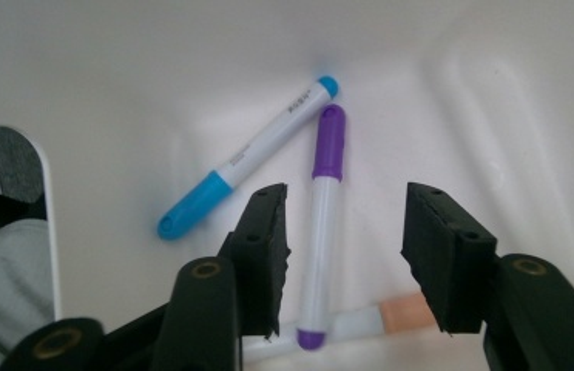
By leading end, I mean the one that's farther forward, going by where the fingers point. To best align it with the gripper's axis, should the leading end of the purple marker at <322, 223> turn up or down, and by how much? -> turn it down by 63°
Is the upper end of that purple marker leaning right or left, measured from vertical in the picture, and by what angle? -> right by 5°
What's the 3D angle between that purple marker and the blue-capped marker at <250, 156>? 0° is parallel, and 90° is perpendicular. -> 39°
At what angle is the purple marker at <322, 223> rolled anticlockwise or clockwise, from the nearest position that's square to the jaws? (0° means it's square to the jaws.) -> clockwise by 6°
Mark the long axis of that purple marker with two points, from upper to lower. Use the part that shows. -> <333, 105> and <310, 350>
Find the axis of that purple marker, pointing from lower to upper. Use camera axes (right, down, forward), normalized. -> [0.11, -0.98, 0.15]
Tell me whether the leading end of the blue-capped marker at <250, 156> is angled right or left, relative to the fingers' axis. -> right
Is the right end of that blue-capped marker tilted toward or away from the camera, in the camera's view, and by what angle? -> away by 8°
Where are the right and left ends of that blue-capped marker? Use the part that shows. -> <335, 80> and <161, 237>
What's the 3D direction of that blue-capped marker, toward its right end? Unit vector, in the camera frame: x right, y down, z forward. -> [0.72, -0.68, 0.14]
